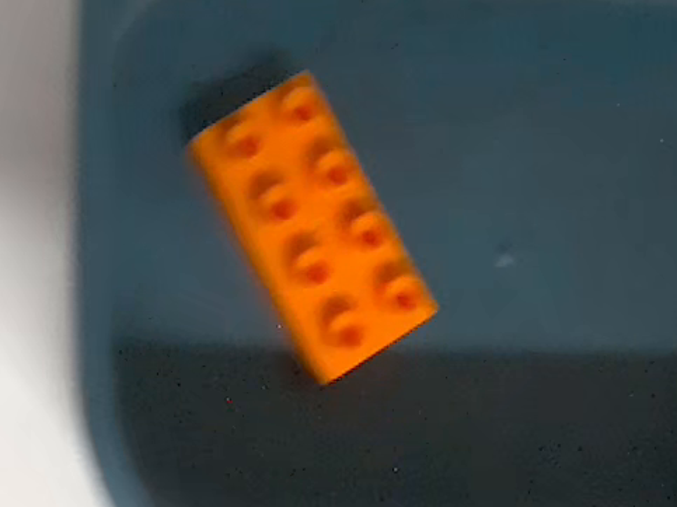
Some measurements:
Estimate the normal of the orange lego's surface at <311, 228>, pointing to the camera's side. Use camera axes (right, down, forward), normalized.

[0.40, -0.14, -0.90]

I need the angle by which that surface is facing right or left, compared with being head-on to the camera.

23 deg right

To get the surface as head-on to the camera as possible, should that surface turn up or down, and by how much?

turn it 10 deg down

